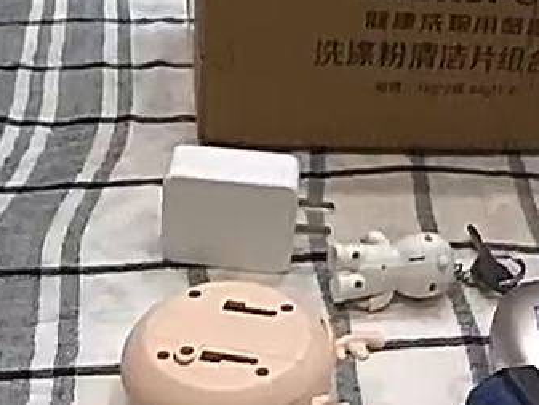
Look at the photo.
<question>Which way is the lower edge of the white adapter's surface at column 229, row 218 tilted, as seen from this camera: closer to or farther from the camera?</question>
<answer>farther</answer>
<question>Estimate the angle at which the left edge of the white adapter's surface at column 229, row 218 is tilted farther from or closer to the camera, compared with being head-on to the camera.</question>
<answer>5 deg farther</answer>
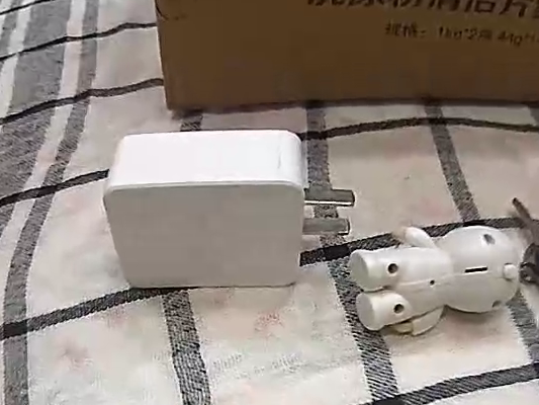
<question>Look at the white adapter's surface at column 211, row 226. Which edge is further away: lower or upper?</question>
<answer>lower</answer>
